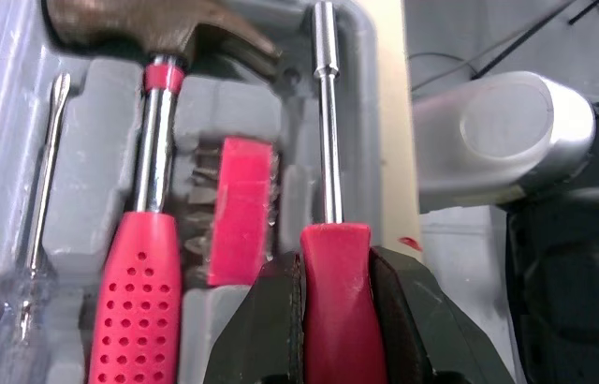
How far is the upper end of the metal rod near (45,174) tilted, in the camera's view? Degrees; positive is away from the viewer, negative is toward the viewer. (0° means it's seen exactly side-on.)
20
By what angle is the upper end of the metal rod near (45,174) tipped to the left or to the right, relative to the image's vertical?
to the right by 9 degrees
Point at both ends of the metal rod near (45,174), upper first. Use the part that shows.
(62,72) and (29,274)
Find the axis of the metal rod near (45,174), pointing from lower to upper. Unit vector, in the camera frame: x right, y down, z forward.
x=-0.02, y=-0.94, z=0.33
